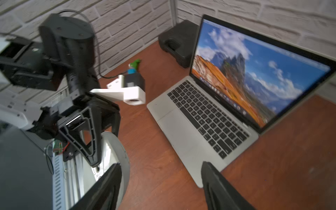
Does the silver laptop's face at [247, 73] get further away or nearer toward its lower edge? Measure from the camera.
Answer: Further away.
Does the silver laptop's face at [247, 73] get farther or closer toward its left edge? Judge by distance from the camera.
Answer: Farther.
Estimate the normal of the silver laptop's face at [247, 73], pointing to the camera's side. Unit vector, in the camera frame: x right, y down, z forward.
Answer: x=-0.84, y=0.39, z=-0.37
